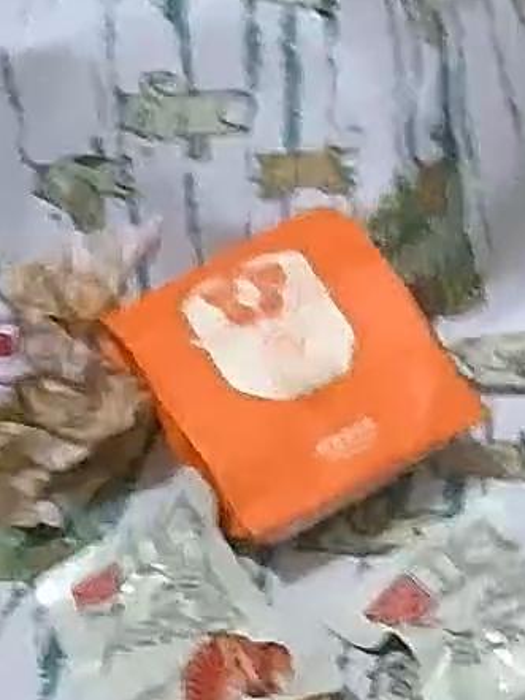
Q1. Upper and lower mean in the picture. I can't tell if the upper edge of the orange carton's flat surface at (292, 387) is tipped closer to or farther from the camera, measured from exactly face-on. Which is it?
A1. Farther

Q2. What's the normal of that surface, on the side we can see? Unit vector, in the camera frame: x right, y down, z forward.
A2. [0.09, -0.45, -0.89]

